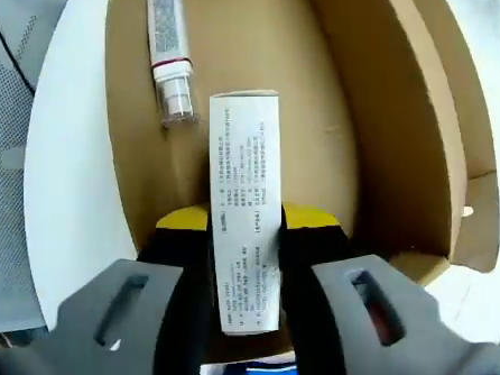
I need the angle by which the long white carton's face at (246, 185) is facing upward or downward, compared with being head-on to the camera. 9° downward
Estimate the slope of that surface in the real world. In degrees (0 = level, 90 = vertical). 3°
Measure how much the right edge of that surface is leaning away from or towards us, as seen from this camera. 1° away from us
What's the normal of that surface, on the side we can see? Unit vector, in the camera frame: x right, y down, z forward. x=0.04, y=0.17, z=-0.98
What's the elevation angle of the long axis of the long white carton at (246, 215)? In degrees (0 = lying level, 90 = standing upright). 2°
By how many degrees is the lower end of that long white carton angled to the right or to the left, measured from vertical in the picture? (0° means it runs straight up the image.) 4° to the right
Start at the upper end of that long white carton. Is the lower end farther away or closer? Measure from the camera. farther away
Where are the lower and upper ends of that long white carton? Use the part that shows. (254, 335) and (239, 91)
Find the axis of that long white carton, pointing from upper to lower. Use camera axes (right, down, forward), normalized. x=0.06, y=0.99, z=0.16
